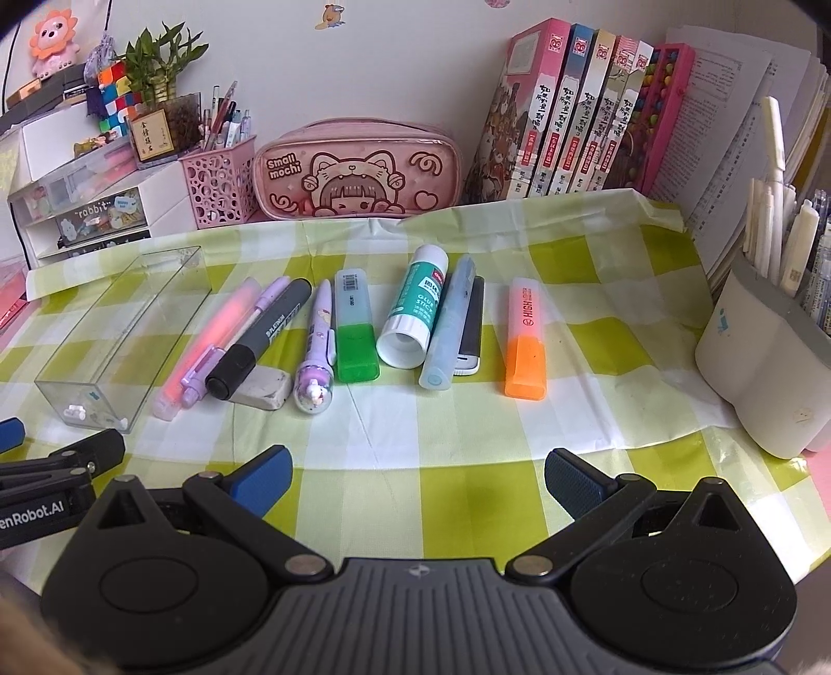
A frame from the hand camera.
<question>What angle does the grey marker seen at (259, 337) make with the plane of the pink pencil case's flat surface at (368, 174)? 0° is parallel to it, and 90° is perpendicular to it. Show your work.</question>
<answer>Ends: lower (213, 395); upper (307, 280)
Axis, upper to lower (right, down, forward): (-0.14, 0.53, -0.83)
Other normal: (0.09, 0.60, -0.79)
Result: 76°.</answer>
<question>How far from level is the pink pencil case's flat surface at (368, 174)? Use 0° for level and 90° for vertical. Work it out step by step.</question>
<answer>Normal (right, down, forward): (0.09, 0.60, -0.79)
Up: (-0.01, -0.77, -0.64)
Result: 87°.</answer>
